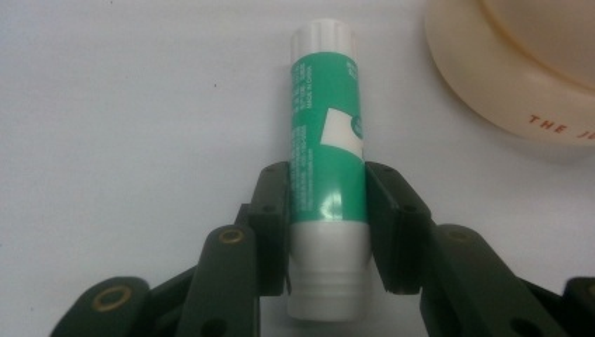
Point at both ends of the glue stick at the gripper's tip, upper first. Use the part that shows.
x=323, y=19 and x=331, y=320

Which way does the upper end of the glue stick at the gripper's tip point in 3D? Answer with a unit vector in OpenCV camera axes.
x=-0.01, y=-0.99, z=0.16

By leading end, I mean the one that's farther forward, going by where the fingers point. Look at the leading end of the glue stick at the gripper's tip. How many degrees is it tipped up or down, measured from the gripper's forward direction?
up by 63°

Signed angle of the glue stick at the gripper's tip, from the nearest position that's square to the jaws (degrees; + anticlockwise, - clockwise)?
1

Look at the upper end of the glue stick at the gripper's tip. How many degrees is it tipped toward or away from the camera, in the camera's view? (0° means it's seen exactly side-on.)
away by 11°

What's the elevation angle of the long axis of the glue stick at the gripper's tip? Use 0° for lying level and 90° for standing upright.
7°

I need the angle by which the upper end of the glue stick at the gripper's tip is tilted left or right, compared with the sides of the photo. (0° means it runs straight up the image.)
left by 2°

